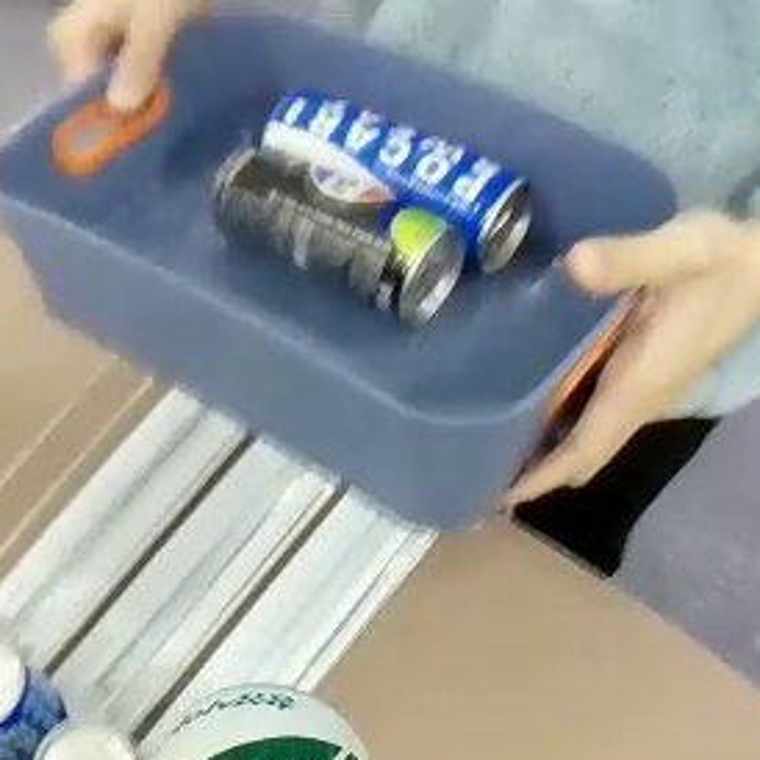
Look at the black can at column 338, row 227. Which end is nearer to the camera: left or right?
the right end

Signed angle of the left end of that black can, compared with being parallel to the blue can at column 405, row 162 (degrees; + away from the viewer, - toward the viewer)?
1

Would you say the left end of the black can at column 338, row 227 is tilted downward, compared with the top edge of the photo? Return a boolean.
false

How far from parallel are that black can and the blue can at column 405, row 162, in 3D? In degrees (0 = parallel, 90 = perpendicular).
2 deg

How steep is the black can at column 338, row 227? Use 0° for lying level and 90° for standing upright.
1 deg

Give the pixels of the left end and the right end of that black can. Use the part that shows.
column 218, row 175 and column 456, row 283

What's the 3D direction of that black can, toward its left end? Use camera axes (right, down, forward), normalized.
[-0.83, -0.45, 0.32]

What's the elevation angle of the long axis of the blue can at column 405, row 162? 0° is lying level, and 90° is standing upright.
1 deg

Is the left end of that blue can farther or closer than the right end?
farther

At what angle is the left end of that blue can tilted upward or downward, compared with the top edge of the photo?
upward by 25 deg

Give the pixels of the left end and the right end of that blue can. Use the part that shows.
column 275, row 106 and column 531, row 224

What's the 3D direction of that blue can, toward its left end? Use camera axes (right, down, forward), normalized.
[-0.82, -0.48, 0.31]

